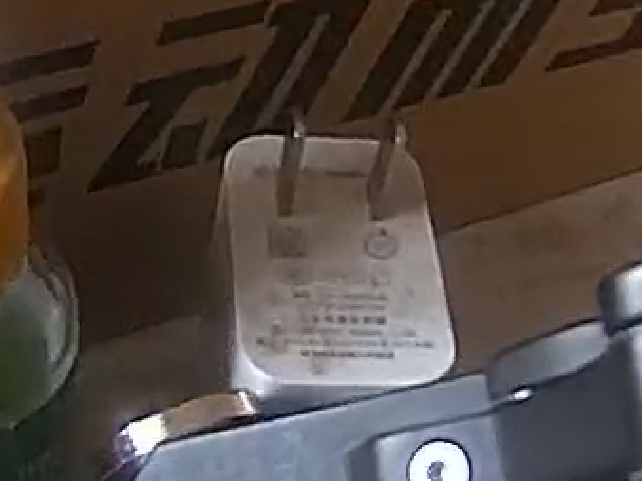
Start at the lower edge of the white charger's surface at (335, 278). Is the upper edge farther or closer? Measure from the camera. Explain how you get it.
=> Normal (right, down, forward): x=0.15, y=-0.64, z=-0.75
Result: farther
